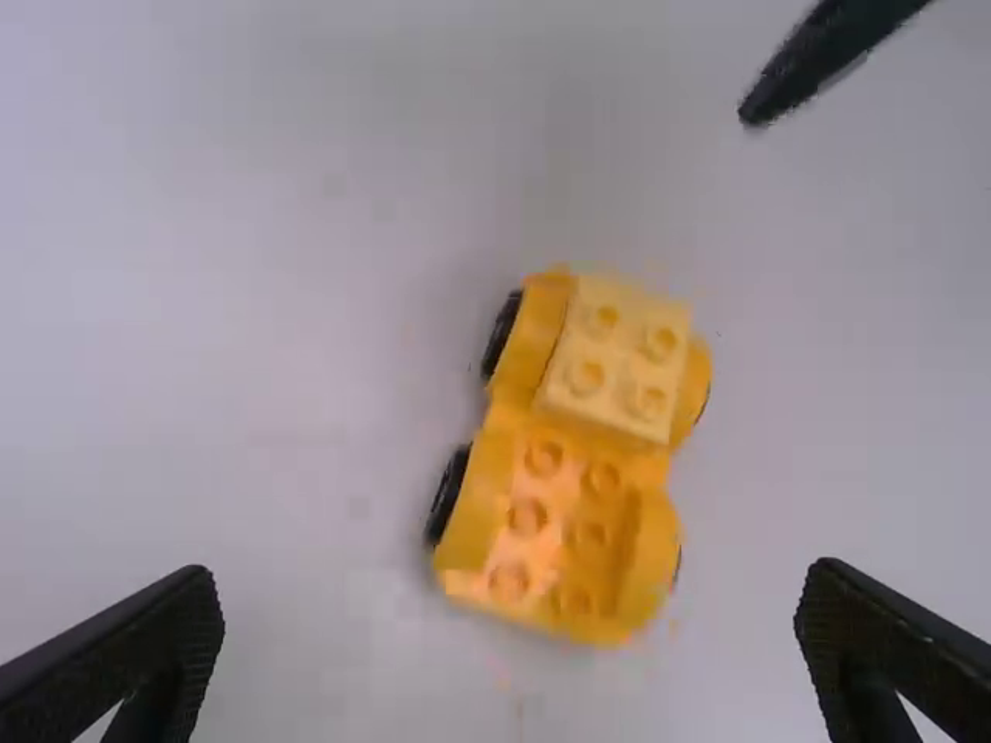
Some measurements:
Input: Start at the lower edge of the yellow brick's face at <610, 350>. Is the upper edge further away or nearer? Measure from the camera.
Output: further away
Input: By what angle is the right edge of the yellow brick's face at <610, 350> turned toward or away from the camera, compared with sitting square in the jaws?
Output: away by 13 degrees
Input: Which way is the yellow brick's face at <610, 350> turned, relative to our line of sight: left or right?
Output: right
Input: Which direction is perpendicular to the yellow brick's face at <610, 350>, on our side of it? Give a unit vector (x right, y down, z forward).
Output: [0.20, -0.33, -0.92]
